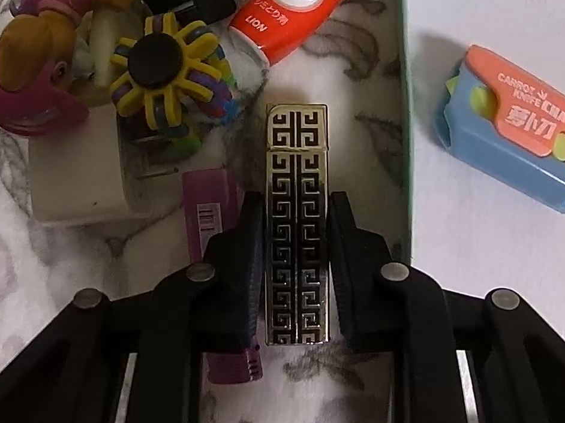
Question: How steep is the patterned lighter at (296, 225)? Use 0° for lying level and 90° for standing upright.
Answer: 3 degrees

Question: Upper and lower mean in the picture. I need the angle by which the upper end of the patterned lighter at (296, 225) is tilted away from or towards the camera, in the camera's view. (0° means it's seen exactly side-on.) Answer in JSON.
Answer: {"direction": "none", "degrees": 0}

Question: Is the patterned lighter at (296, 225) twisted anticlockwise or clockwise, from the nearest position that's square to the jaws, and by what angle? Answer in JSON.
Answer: {"direction": "none", "degrees": 0}

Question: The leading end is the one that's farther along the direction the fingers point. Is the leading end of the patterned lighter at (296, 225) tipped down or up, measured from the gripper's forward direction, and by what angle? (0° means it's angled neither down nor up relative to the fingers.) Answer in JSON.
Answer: {"direction": "up", "degrees": 57}

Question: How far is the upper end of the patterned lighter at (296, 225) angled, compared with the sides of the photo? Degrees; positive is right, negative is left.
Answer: 0

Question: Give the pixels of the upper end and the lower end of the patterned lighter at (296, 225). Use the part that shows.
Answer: (295, 104) and (296, 344)

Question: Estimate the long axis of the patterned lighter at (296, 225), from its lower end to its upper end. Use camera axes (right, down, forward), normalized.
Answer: x=0.00, y=-1.00, z=0.04

